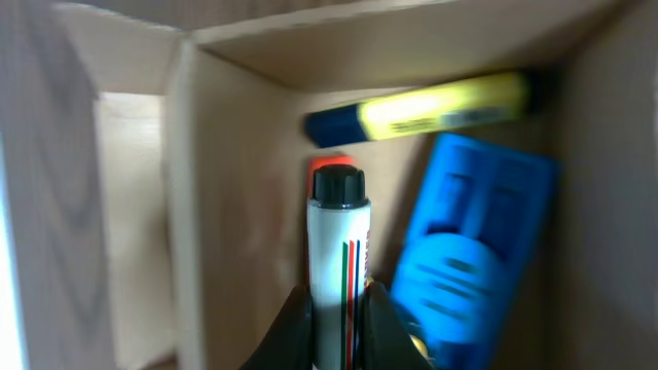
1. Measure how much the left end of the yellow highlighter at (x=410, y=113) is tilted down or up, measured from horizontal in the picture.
down by 11 degrees
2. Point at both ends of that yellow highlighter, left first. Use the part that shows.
(x=306, y=132) and (x=532, y=90)
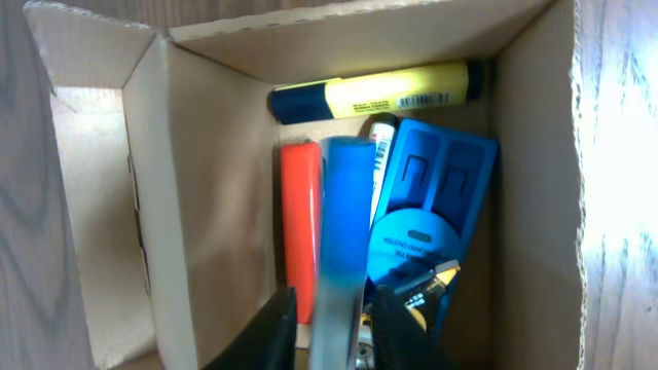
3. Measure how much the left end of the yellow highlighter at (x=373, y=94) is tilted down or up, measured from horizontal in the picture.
down by 8 degrees
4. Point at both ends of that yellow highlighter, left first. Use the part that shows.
(x=271, y=108) and (x=484, y=80)
